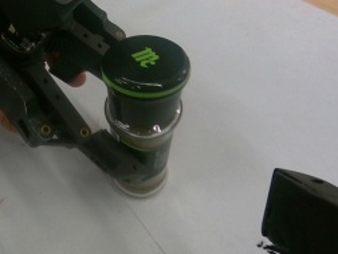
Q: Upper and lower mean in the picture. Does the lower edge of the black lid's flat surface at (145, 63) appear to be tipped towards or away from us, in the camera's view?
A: towards us
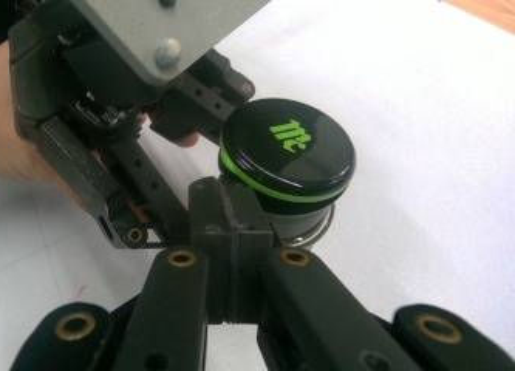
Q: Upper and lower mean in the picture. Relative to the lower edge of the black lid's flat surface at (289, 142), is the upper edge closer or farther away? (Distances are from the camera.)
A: farther away
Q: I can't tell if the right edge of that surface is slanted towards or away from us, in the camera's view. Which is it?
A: away from us
